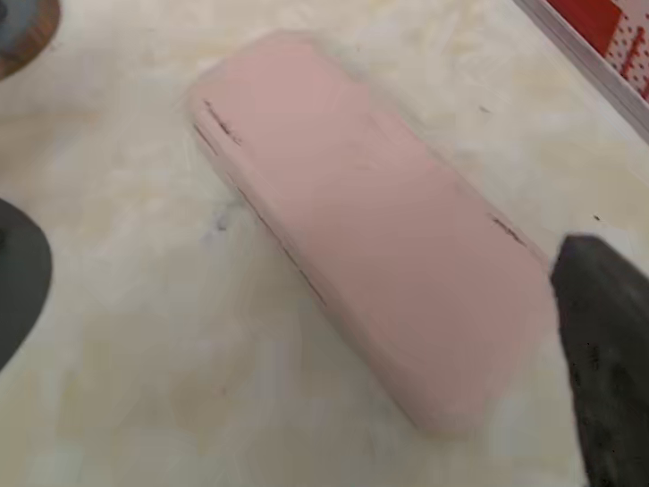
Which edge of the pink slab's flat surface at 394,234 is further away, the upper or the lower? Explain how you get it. Normal (right, down, forward): x=0.00, y=-0.44, z=-0.90
Result: Upper.
